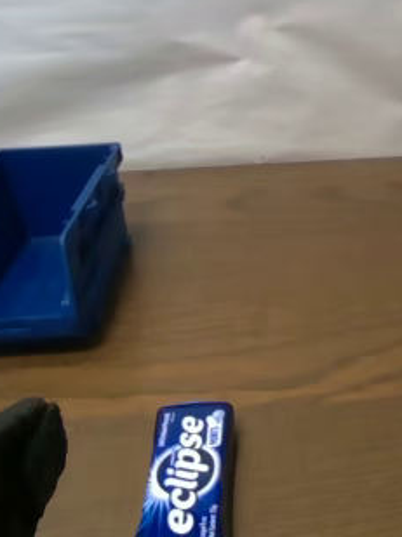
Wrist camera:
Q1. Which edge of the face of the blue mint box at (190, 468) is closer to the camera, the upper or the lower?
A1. Lower.

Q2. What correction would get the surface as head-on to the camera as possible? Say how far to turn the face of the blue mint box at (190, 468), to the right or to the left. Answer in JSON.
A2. {"turn": "right", "degrees": 7}

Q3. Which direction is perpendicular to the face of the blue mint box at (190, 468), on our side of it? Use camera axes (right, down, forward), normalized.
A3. x=-0.07, y=-0.82, z=-0.56

